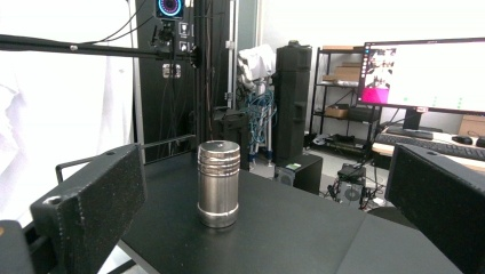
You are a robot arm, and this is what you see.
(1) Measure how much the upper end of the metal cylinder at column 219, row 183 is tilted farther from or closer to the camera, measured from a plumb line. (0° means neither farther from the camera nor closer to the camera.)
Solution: 1° farther.
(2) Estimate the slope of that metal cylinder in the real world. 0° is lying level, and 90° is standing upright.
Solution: 87°.
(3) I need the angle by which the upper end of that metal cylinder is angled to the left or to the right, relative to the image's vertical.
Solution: 2° left.
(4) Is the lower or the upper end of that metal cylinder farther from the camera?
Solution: Lower.
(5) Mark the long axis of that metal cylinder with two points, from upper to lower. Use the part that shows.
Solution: column 217, row 141 and column 220, row 227
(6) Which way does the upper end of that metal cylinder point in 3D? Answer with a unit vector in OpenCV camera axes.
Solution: x=-0.01, y=-0.97, z=-0.25
